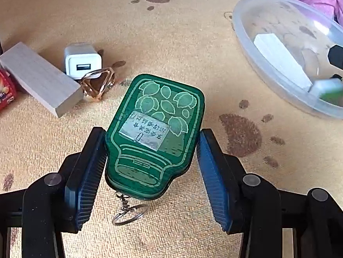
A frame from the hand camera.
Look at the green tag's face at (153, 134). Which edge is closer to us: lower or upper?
The lower edge

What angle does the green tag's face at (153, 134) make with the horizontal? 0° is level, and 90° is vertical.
3°

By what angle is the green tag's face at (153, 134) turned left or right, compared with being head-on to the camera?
6° right

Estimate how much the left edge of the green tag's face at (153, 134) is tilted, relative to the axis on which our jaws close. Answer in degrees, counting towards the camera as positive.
4

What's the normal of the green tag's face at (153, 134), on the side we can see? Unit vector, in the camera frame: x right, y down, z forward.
(0.15, -0.46, -0.87)

